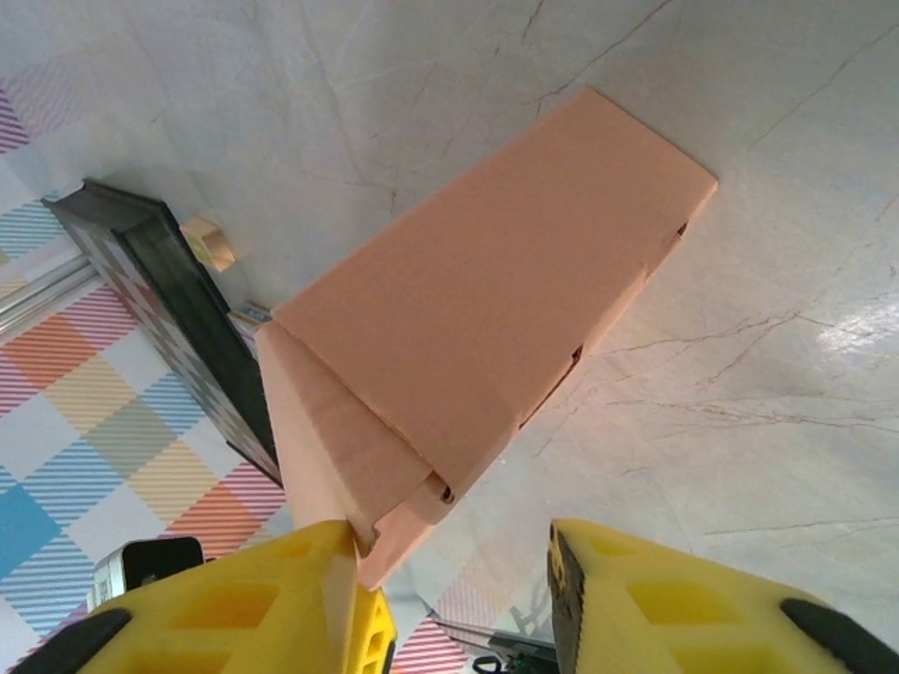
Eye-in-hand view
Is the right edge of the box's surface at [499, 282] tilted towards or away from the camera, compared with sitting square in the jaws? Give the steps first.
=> Normal (right, down, forward): (0.15, -0.47, -0.87)
Line between the fingertips: (1.00, -0.01, 0.00)
Result: away from the camera
